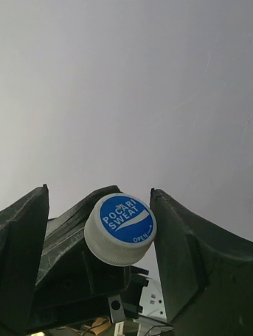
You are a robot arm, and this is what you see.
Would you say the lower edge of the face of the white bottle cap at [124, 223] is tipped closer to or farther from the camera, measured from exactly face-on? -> closer
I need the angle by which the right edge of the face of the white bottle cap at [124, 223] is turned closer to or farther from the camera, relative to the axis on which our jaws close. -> 7 degrees farther
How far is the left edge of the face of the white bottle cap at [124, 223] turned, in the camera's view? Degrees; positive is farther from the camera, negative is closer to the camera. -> -14
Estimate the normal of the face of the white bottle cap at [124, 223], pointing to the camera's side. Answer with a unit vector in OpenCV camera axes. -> (0.19, -0.75, -0.64)
